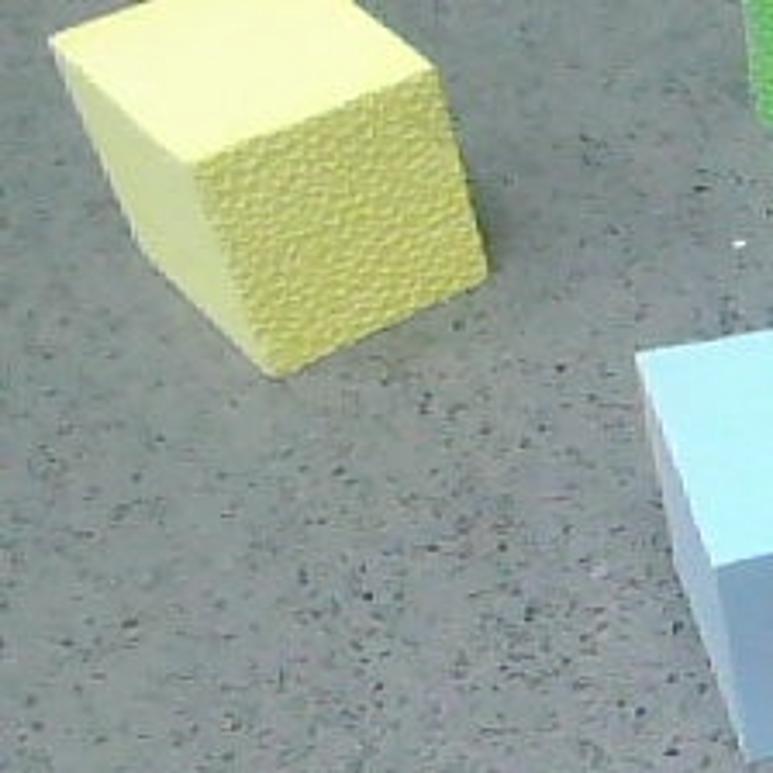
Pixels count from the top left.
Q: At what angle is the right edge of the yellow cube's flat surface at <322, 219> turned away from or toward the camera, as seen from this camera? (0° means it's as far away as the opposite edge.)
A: Away from the camera by 31 degrees
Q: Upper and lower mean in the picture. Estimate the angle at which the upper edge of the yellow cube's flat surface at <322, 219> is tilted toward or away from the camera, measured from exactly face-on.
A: Toward the camera by 29 degrees
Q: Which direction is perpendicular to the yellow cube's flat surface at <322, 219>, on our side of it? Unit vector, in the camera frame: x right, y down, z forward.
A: x=0.49, y=0.49, z=-0.72
